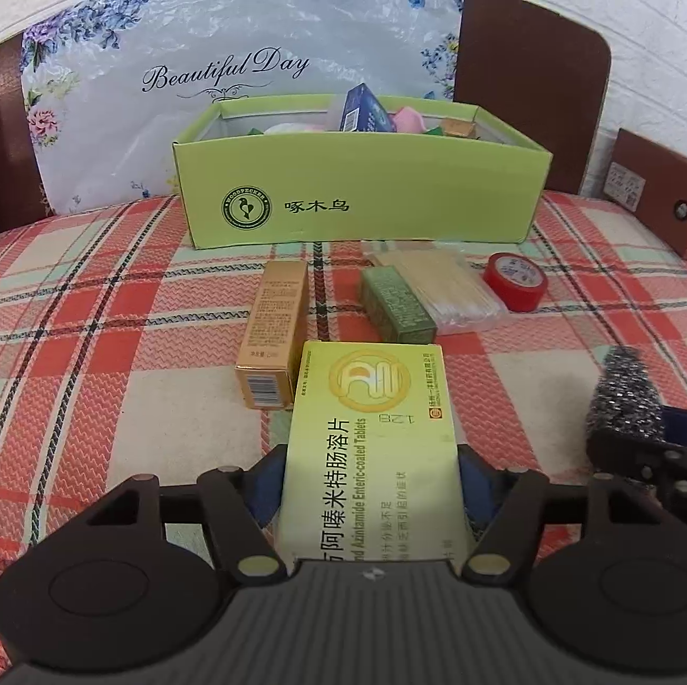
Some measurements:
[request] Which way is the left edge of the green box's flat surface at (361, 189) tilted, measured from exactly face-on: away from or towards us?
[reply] towards us
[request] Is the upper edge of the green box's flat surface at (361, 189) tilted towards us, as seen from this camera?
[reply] yes
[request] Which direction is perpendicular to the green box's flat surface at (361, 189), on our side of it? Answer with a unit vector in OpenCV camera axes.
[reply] [0.10, 0.73, -0.68]
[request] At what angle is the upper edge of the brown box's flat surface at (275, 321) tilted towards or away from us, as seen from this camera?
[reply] away from us by 48 degrees
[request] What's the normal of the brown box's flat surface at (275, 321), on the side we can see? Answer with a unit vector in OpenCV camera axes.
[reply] [0.00, -0.70, -0.72]
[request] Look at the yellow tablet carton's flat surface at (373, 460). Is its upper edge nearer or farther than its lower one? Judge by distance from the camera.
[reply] farther
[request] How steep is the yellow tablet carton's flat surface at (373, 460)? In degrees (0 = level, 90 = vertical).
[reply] 3 degrees
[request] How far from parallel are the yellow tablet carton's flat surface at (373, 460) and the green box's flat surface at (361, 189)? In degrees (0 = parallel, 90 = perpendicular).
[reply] 90 degrees
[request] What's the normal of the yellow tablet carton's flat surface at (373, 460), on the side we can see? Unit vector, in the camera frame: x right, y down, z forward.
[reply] [-0.01, -0.68, -0.74]
